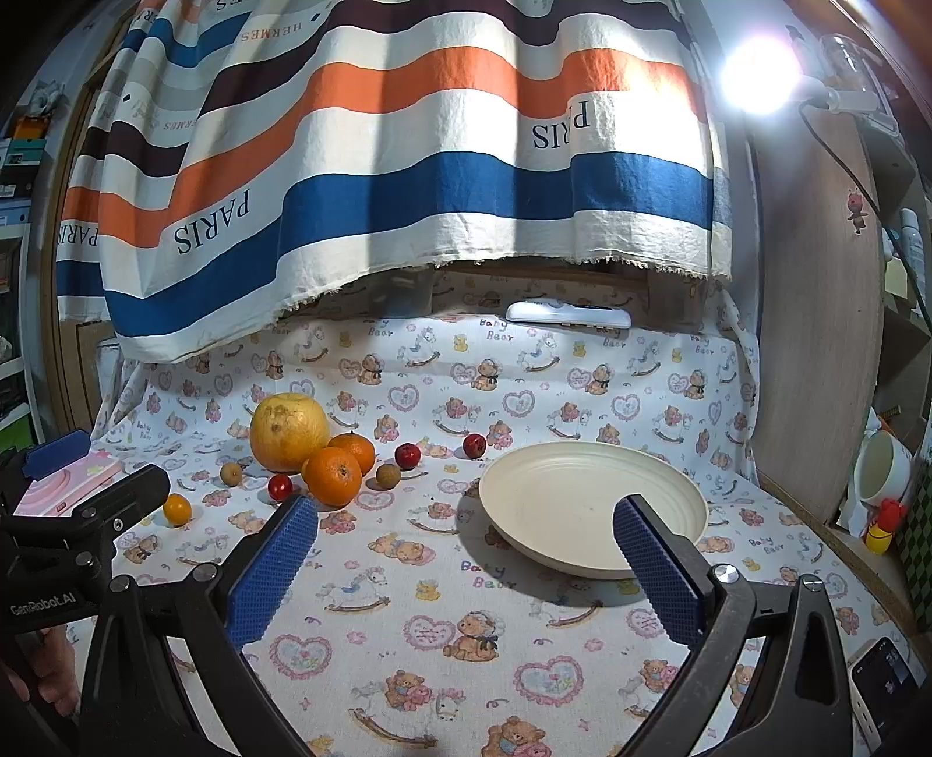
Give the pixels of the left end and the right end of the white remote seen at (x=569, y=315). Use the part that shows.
(x=505, y=310) and (x=631, y=322)
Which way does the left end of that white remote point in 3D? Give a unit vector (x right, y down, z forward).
x=-0.98, y=-0.09, z=0.18
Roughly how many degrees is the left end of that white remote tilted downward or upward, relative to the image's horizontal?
6 degrees up
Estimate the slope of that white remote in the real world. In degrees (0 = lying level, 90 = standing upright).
1 degree
